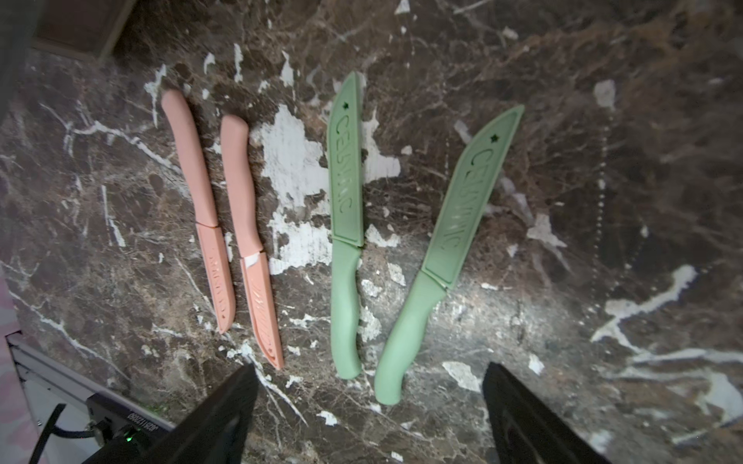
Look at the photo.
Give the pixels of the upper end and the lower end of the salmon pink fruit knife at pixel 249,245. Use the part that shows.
226,115 and 273,371
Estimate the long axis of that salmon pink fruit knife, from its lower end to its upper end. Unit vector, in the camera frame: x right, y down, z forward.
[-0.08, -0.97, -0.23]
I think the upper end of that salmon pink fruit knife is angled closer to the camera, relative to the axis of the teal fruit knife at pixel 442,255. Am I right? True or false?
False
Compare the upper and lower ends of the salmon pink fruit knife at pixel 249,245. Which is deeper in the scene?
The lower end
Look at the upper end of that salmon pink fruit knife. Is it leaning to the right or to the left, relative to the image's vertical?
To the left
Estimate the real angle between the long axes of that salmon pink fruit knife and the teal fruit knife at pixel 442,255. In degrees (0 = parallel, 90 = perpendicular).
24°
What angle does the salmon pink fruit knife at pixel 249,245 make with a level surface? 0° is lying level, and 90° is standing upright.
1°
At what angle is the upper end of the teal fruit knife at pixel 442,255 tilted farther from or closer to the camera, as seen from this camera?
21° closer to the camera
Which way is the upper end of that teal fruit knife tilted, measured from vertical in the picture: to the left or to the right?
To the right
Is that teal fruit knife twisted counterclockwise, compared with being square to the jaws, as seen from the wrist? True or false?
False
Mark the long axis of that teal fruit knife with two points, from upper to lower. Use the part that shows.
509,102 and 378,402
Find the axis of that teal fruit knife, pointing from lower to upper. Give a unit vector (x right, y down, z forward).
[0.33, -0.90, -0.30]
